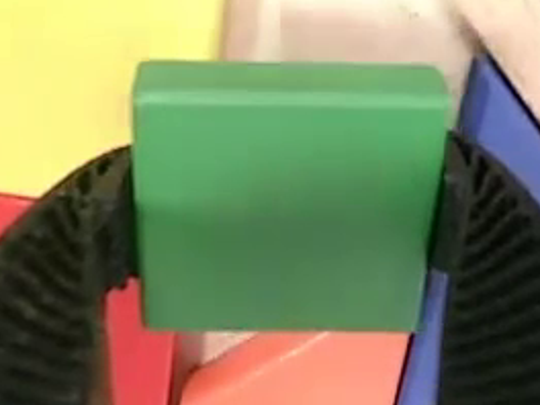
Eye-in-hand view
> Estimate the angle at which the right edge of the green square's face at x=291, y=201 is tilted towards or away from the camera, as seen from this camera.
1 degree away
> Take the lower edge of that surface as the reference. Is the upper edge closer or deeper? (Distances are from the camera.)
closer
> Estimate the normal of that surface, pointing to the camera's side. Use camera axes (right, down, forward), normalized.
x=-0.01, y=0.57, z=-0.82
